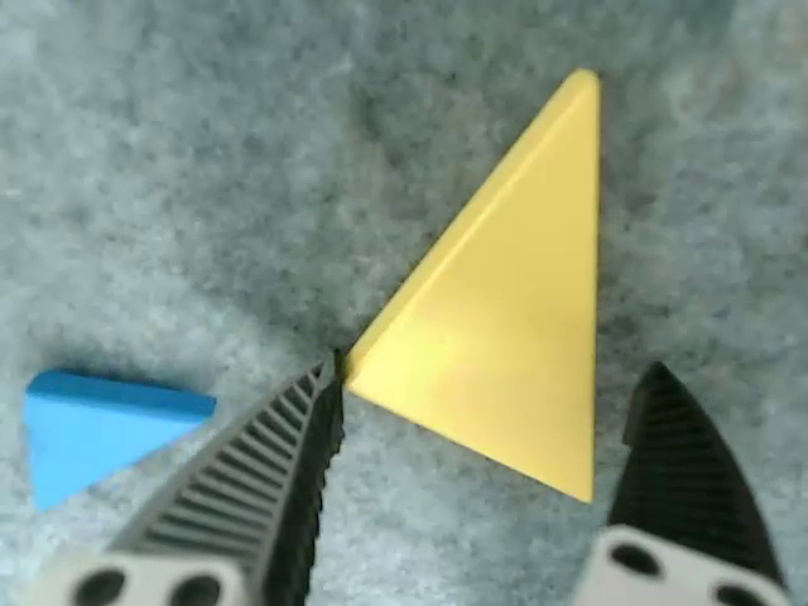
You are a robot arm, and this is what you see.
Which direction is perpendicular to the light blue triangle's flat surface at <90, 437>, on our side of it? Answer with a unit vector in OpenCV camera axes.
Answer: [0.11, 0.54, -0.83]
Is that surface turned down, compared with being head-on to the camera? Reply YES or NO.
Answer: YES
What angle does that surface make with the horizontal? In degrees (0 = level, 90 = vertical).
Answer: 1°
